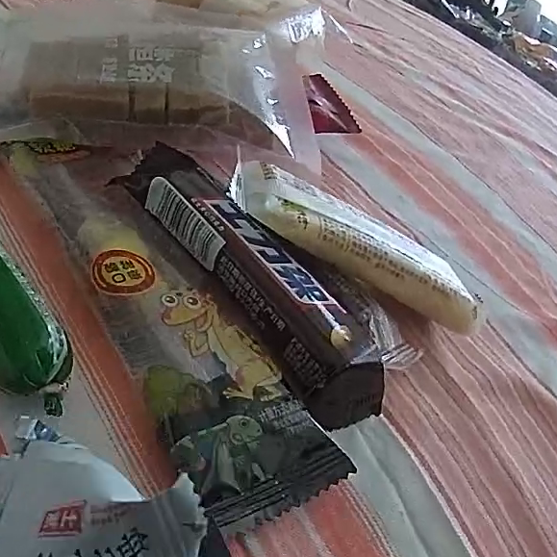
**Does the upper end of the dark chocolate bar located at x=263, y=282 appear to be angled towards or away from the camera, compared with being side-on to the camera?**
Away.

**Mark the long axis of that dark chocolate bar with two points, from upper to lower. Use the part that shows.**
x=142, y=156 and x=375, y=415

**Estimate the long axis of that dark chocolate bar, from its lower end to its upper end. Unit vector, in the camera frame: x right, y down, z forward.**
[-0.64, -0.69, 0.33]

